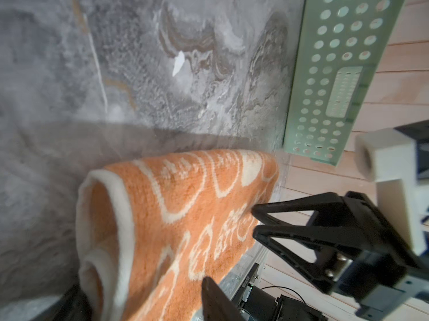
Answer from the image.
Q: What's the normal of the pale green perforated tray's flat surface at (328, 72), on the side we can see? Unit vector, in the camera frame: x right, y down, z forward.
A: (-0.56, 0.61, -0.57)
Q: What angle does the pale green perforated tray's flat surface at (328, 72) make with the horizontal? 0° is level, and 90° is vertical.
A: 82 deg
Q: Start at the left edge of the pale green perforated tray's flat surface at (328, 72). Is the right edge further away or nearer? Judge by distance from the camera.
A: Nearer
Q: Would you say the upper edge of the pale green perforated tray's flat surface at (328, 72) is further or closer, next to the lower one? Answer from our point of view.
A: Closer
